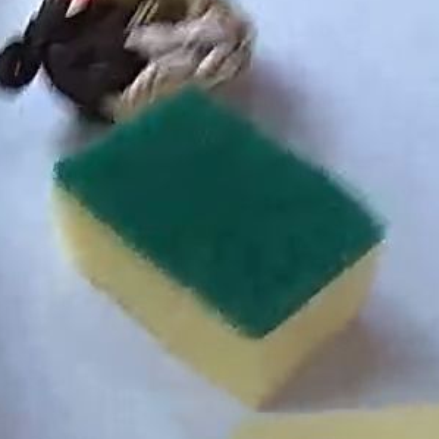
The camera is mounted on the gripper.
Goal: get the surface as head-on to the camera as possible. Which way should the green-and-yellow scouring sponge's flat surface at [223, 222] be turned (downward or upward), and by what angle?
turn it 42° down
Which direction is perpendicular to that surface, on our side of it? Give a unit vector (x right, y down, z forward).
[0.04, -0.66, -0.75]
